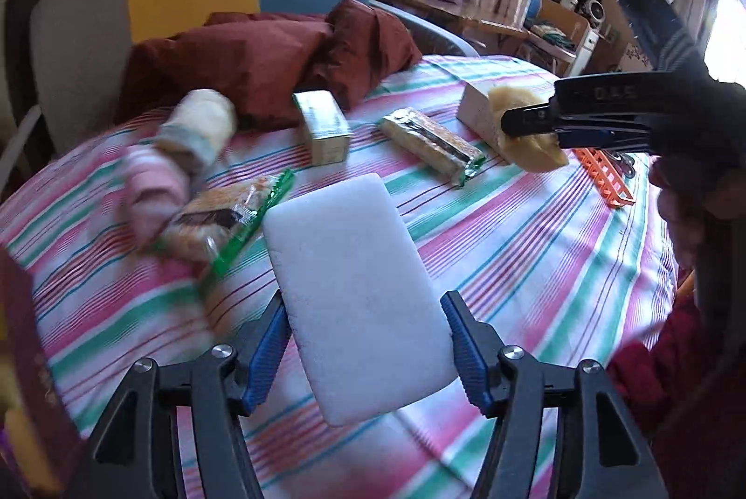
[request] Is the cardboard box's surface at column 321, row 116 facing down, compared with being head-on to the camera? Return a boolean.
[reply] false
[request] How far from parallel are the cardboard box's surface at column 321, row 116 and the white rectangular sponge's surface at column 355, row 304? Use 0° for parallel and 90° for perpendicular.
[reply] 13 degrees
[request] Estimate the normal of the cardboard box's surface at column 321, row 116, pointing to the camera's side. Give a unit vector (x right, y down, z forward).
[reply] [0.16, -0.45, -0.88]
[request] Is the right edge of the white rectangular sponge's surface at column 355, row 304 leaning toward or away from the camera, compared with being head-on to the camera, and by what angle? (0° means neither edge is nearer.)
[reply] away by 1 degree
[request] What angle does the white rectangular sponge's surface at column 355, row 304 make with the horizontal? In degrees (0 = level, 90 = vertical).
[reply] 17 degrees
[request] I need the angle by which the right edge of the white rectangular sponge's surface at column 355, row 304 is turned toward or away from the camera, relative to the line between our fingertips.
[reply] away by 2 degrees
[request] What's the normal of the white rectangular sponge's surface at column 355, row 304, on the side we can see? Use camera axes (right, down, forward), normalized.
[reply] [0.07, -0.27, -0.96]
